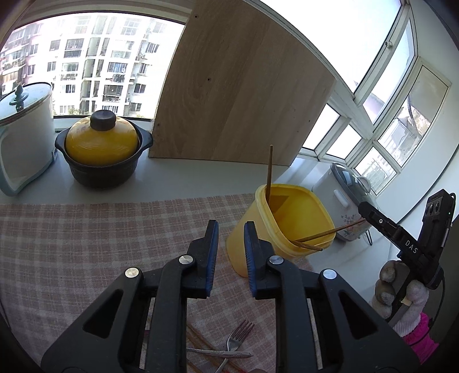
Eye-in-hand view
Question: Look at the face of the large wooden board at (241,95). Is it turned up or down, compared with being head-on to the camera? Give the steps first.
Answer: Normal (right, down, forward): x=0.46, y=0.66, z=-0.59
Result: Down.

